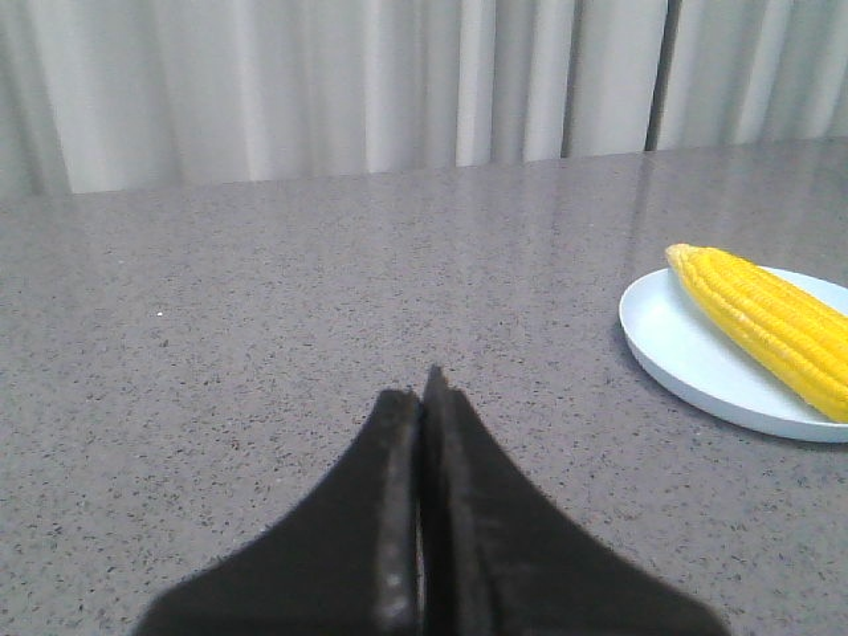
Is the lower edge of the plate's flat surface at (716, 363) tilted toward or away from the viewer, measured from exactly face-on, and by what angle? toward by 57 degrees
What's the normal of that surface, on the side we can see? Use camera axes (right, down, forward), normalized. (0.01, -0.85, -0.53)
